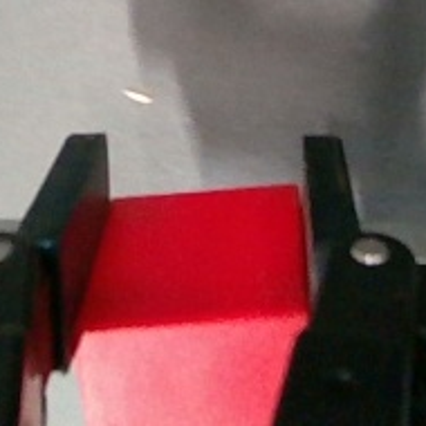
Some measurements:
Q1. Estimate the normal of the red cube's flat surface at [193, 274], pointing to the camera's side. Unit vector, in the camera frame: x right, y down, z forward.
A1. x=-0.07, y=-0.71, z=-0.70

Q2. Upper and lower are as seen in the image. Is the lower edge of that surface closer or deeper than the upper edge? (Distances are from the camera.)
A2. closer

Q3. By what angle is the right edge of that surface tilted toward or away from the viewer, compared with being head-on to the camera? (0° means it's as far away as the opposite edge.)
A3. 6° toward the viewer

